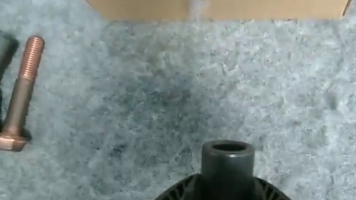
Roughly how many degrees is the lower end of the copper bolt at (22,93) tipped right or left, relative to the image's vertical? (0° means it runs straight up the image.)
15° left.
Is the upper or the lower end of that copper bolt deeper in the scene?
Upper.
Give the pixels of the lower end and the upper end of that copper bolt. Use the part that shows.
(7,150) and (37,36)
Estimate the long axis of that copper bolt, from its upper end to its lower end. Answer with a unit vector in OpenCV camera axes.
[-0.15, 0.95, -0.28]
